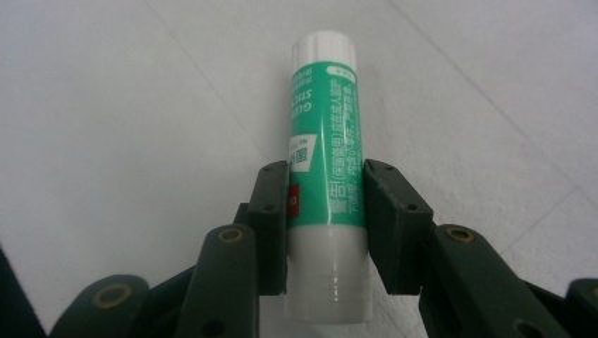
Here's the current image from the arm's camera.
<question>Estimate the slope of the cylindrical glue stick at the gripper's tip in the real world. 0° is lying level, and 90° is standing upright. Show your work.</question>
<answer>Ends: upper (x=323, y=31); lower (x=329, y=323)
Axis, lower to upper (right, down, forward): x=0.00, y=-0.97, z=0.25
Up: x=-0.02, y=-0.21, z=-0.98
Result: 3 degrees</answer>
